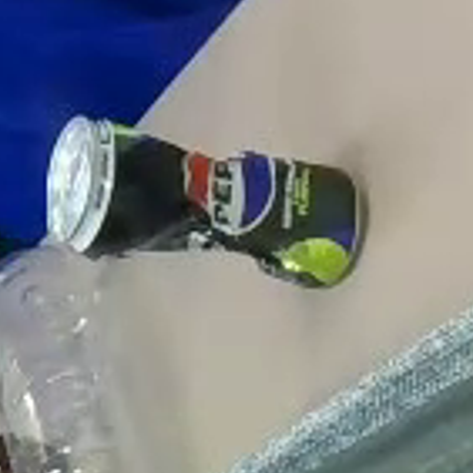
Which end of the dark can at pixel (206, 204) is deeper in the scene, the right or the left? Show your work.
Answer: Ends: right (364, 229); left (47, 184)
Axis, left to right (right, down, forward): [0.88, 0.12, 0.45]
Result: Right
